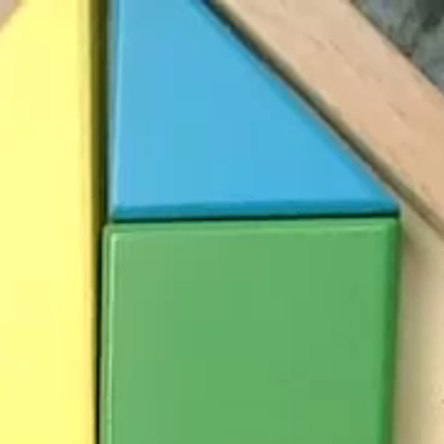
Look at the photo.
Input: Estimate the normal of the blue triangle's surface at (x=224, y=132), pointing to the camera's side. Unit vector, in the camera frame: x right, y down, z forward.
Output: [-0.11, -0.23, -0.97]
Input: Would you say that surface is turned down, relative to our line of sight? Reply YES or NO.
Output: NO
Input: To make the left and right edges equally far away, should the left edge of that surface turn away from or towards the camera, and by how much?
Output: Turn it towards the camera by 7 degrees.
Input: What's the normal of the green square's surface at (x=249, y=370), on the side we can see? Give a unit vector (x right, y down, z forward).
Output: [-0.12, -0.20, -0.97]
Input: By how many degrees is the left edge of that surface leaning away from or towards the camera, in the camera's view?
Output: Away by 5 degrees.
